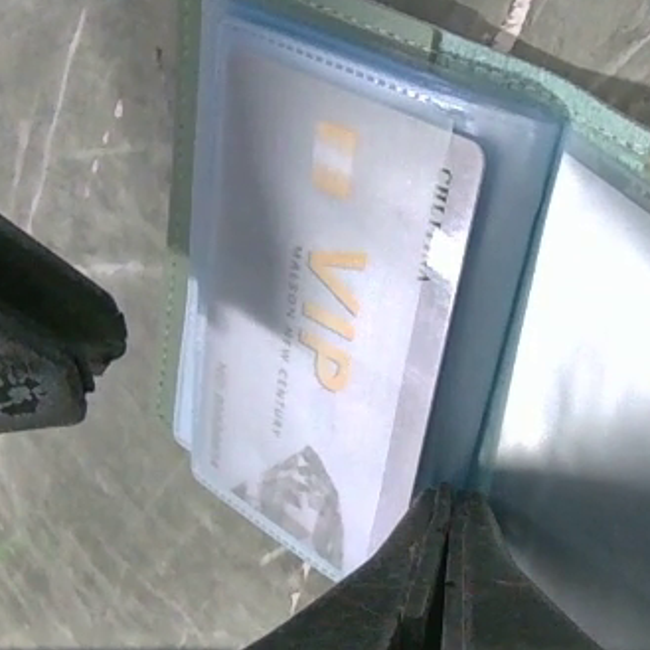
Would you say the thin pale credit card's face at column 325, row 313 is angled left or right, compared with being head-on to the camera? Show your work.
Normal (right, down, forward): (-0.74, 0.20, -0.65)
Result: left
